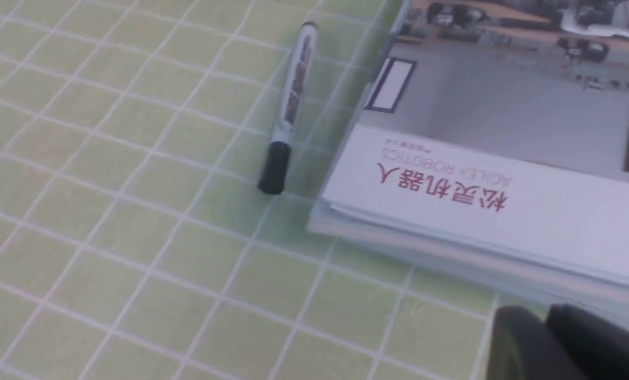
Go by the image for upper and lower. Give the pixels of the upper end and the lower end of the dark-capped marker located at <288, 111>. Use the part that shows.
<309, 21> and <269, 194>

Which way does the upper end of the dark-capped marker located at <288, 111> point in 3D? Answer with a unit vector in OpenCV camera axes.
(0.15, -0.80, 0.58)

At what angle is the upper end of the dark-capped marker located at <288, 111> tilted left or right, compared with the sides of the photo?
Right by 13 deg.

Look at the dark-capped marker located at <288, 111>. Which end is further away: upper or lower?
Upper.

